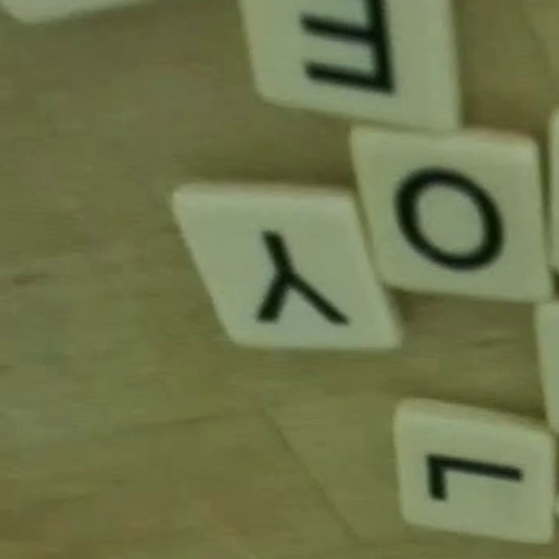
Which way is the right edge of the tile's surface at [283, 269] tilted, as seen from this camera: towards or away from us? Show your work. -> Normal (right, down, forward): [-0.39, 0.49, -0.78]
Result: towards
